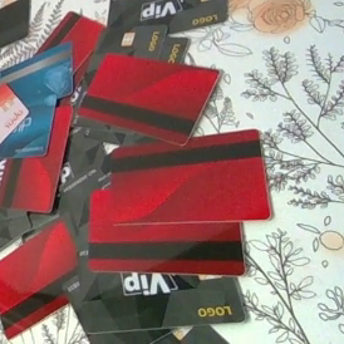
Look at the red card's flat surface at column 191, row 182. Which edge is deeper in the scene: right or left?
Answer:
Left.
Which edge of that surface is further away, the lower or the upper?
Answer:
Upper.
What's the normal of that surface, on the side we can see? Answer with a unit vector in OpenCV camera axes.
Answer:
x=-0.43, y=-0.38, z=-0.82
